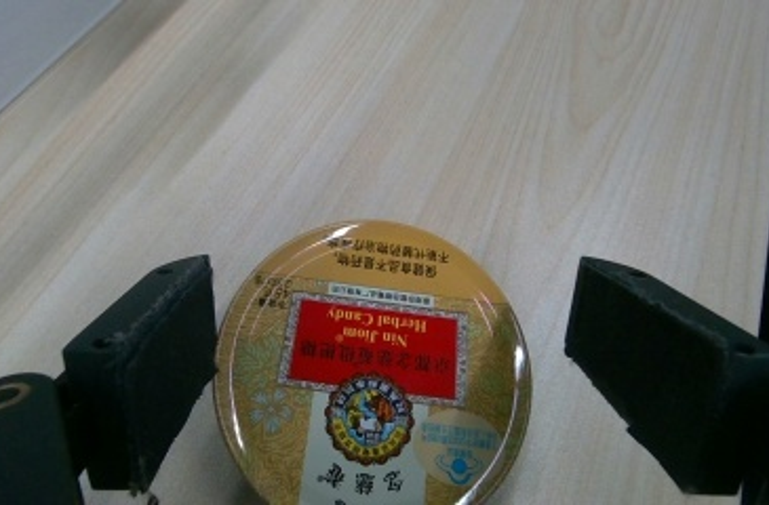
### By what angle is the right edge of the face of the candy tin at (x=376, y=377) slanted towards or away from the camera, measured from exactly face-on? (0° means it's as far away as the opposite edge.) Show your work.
Normal (right, down, forward): [0.14, -0.39, -0.91]
Result: away from the camera by 7°

